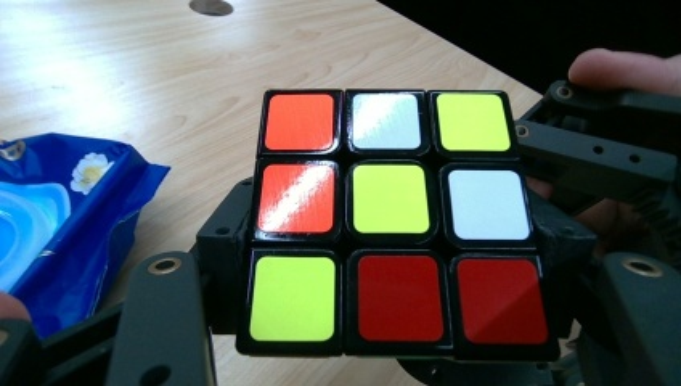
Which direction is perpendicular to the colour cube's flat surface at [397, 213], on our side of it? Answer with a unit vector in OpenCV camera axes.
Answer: [-0.03, -0.38, -0.92]
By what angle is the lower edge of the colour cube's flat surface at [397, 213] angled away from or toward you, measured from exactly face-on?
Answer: toward me by 19°
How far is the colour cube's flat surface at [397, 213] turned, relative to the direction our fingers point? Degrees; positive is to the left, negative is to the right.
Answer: 3
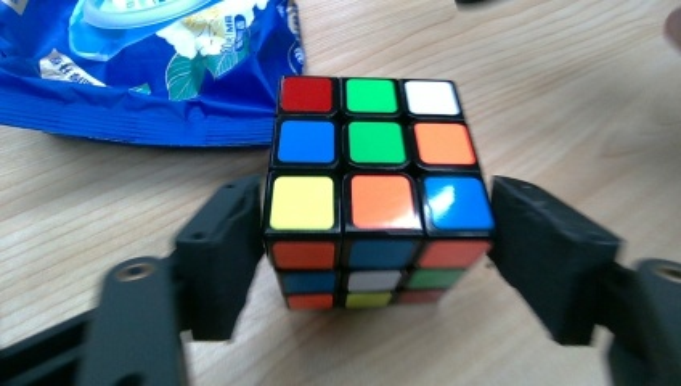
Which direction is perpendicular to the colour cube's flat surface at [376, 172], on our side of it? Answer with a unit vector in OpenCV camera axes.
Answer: [0.05, -0.53, -0.85]
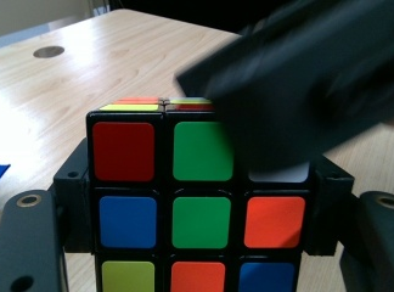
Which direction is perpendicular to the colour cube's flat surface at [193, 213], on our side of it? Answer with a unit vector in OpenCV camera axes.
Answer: [0.09, 0.22, -0.97]
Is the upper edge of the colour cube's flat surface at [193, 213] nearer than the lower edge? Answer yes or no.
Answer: yes
